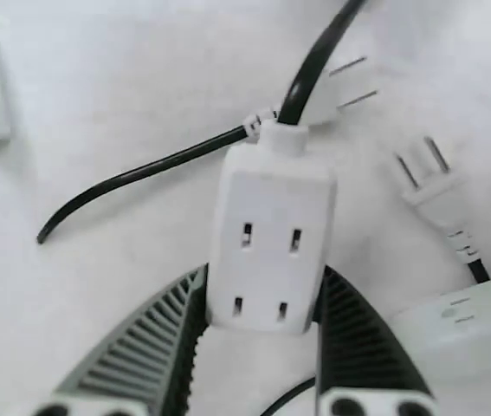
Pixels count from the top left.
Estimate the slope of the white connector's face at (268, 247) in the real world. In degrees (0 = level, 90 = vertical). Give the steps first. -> Normal (right, down, forward): [-0.07, 0.29, -0.95]
Up: [-0.12, 0.34, -0.93]
Result: 4 degrees
